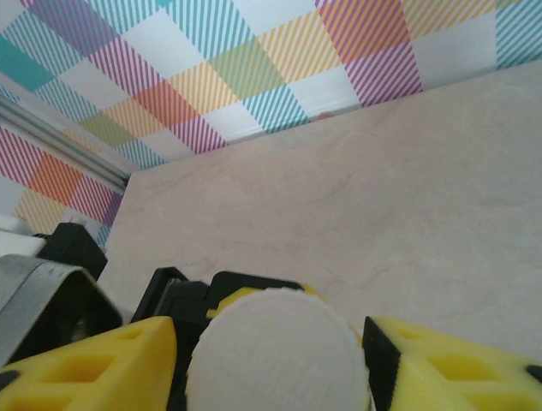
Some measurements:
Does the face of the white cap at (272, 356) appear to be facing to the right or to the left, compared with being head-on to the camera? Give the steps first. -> Normal (right, down, forward): [-0.16, -0.64, -0.75]
Result: to the left
